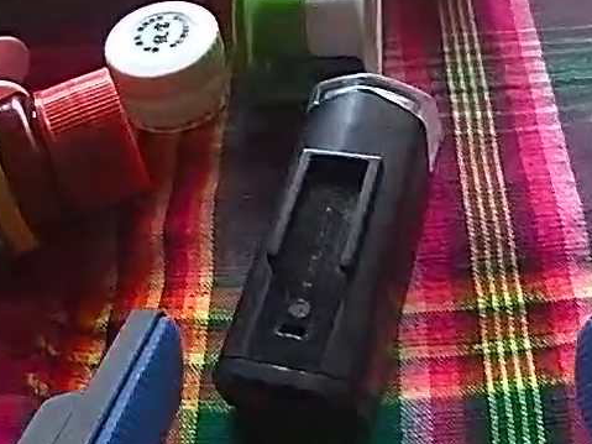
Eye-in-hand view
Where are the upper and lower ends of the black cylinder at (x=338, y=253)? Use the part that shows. (x=395, y=79) and (x=281, y=425)
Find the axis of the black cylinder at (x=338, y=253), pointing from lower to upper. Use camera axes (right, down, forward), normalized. [0.31, -0.85, 0.42]
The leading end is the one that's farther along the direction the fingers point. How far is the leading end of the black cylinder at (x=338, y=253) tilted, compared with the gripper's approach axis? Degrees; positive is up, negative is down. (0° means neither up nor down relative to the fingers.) 41
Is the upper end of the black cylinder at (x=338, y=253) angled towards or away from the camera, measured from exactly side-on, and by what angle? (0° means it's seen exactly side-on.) away by 25°
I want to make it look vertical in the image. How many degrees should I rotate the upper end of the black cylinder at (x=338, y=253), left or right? turn it left by 18°
